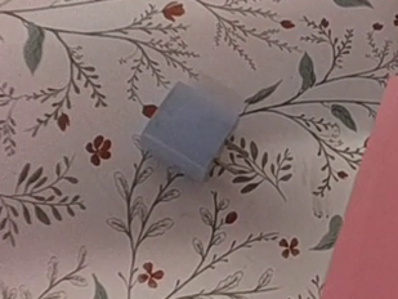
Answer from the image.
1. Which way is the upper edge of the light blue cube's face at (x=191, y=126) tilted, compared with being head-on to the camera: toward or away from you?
away
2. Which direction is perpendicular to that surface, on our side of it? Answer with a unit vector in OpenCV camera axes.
(0.00, -0.31, -0.95)
